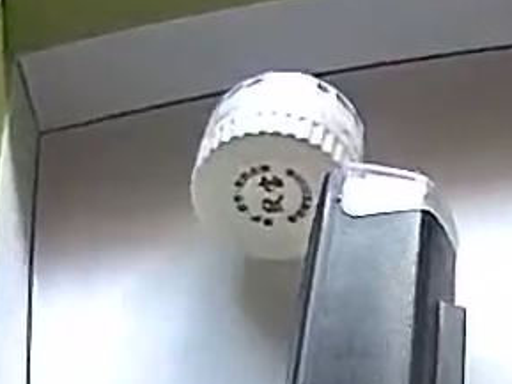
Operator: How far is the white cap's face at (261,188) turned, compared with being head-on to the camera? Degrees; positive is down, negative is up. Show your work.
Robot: Normal (right, down, forward): (-0.15, 0.52, -0.84)
Result: 32
